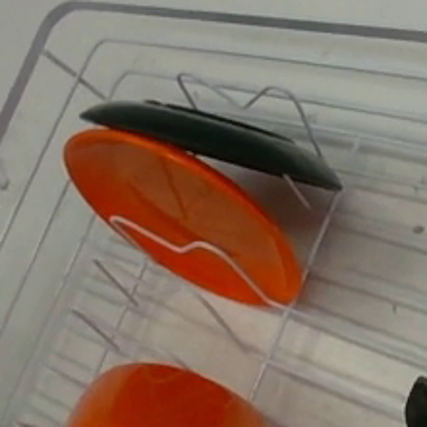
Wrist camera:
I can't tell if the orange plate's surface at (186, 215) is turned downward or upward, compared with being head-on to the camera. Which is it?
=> Downward
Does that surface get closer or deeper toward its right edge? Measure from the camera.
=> Closer
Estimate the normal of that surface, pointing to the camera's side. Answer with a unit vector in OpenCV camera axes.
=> (-0.51, 0.75, -0.42)
